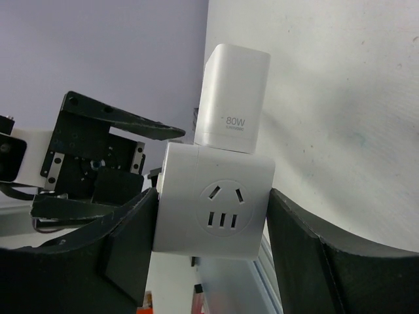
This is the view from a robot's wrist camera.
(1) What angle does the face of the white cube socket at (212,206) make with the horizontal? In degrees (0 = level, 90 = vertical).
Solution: 79°.
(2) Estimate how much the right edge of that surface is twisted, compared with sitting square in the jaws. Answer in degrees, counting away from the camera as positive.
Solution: 7
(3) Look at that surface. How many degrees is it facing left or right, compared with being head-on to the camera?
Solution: Right by 7°.
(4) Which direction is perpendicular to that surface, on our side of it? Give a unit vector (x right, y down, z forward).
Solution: [0.10, 0.04, -0.99]
